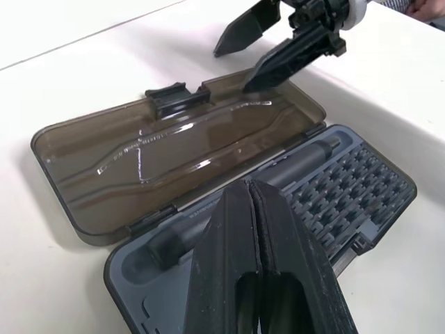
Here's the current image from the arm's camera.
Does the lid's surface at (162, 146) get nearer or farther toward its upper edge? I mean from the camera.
farther

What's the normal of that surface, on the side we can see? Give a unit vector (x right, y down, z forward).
x=0.22, y=-0.57, z=-0.79

